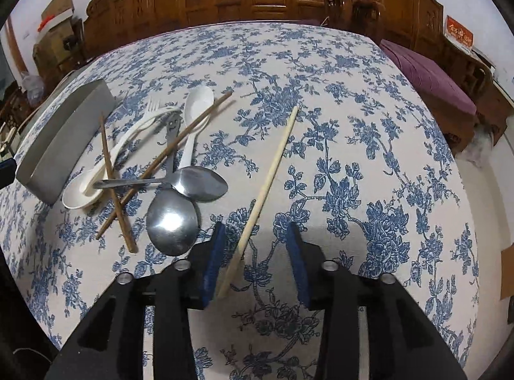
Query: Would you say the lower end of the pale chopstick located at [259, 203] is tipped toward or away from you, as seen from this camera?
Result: Toward.
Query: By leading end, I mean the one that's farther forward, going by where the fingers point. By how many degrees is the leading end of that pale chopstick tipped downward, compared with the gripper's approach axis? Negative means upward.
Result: -44
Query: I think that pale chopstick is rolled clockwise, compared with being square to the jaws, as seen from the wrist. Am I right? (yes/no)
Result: Yes.
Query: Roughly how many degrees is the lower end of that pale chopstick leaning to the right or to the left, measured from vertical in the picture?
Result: Left by 22 degrees.
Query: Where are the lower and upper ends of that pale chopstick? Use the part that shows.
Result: [219, 298] and [297, 106]
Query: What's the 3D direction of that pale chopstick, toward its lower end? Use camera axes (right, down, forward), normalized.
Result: (-0.35, 0.82, -0.45)
